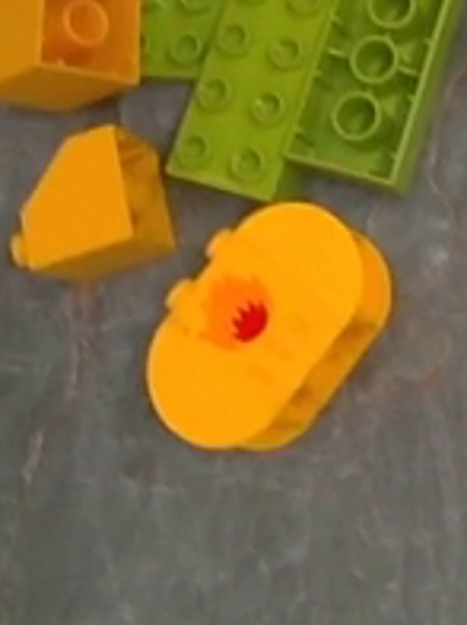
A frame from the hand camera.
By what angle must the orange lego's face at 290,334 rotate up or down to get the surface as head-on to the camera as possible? turn it down by 5°
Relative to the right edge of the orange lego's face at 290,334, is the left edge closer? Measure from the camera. no
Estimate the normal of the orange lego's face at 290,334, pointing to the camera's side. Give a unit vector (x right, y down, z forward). x=-0.33, y=-0.10, z=-0.94
